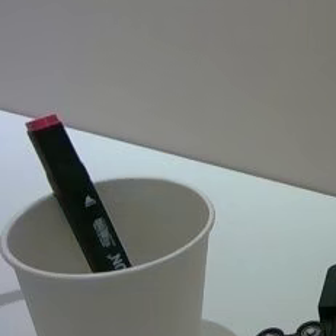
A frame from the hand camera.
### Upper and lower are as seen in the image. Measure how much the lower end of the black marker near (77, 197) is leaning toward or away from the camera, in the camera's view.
3 degrees away from the camera.

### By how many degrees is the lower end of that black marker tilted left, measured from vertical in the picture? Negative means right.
-25

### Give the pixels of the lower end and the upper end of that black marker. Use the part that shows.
(112, 274) and (40, 118)

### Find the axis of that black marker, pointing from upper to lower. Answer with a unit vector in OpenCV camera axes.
(0.38, 0.92, 0.06)

